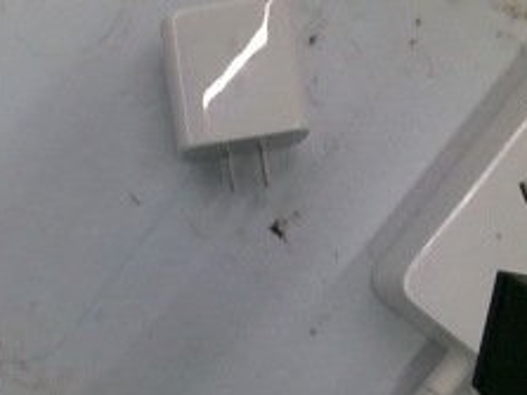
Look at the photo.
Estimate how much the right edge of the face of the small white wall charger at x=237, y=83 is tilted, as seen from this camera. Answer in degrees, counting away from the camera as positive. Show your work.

Normal (right, down, forward): x=0.12, y=-0.12, z=-0.99
Result: 4

